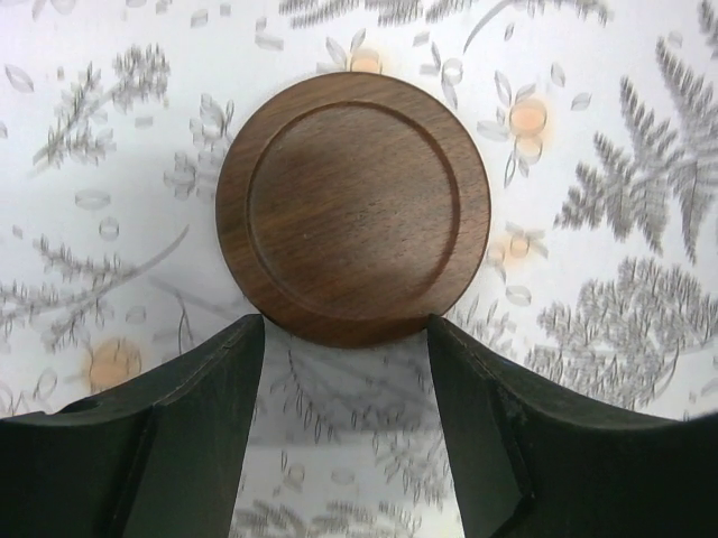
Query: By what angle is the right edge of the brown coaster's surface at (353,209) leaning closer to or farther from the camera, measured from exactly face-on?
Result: Farther by 1 degree
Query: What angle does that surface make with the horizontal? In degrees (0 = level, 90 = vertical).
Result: 1 degree
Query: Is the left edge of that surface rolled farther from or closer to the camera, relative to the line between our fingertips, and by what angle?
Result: Closer by 1 degree
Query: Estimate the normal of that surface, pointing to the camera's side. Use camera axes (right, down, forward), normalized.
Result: (0.03, 0.07, -1.00)
